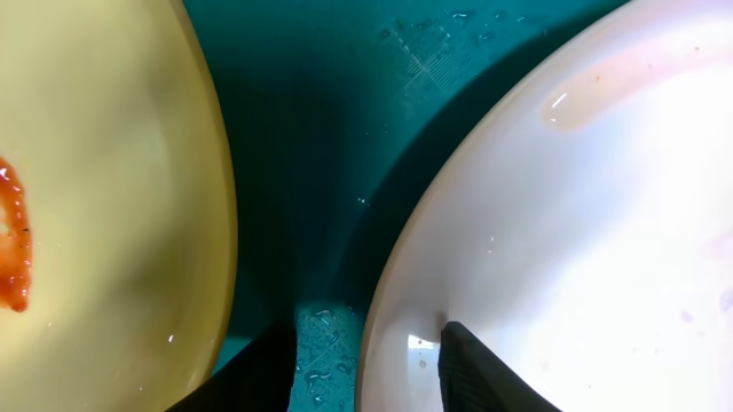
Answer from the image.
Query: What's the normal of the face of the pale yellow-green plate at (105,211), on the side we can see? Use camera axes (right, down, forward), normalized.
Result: x=0.09, y=0.25, z=-0.96
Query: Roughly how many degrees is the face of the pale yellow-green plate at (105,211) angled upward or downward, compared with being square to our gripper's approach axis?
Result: 12° up
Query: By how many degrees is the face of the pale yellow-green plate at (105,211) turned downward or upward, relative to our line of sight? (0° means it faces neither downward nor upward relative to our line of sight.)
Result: 17° down
